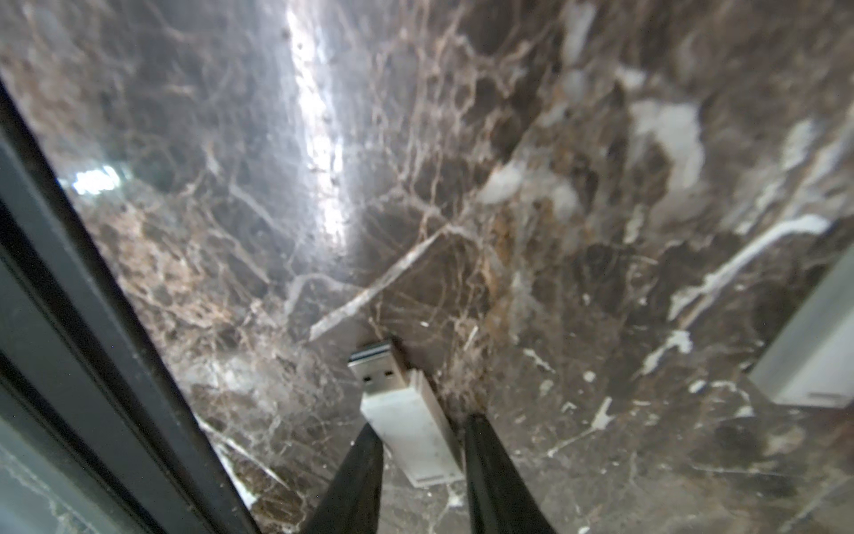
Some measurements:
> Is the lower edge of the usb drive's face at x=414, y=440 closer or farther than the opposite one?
Farther
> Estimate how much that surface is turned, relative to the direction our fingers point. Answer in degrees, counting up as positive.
0
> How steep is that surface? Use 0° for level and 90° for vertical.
3°
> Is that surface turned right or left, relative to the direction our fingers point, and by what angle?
Left by 1°
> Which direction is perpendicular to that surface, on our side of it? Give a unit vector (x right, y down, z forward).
x=-0.03, y=0.46, z=-0.89
